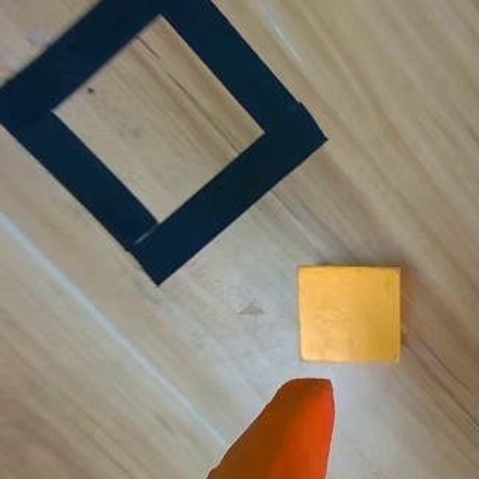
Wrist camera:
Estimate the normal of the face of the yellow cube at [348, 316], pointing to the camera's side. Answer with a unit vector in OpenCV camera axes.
x=-0.30, y=0.07, z=-0.95

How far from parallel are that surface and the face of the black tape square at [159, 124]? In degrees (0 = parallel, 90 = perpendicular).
7 degrees

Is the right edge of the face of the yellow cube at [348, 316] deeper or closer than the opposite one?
Closer

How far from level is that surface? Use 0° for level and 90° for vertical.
7 degrees

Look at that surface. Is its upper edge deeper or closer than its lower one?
Closer

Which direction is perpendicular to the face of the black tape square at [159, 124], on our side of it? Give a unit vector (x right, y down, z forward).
x=-0.28, y=-0.04, z=-0.96

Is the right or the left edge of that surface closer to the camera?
The right edge

